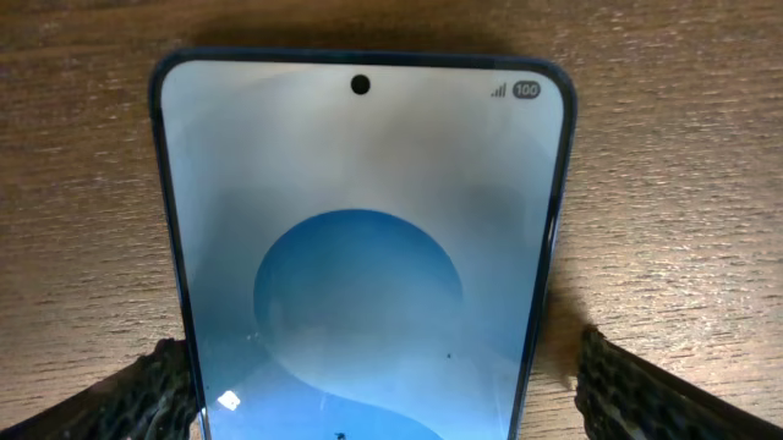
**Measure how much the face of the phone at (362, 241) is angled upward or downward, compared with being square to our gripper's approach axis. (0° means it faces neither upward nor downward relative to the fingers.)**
up by 8°

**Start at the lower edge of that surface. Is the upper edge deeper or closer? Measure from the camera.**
closer

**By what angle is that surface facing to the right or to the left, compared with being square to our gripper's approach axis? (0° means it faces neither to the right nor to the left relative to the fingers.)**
right by 1°

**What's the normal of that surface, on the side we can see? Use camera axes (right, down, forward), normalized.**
[0.01, 0.31, -0.95]

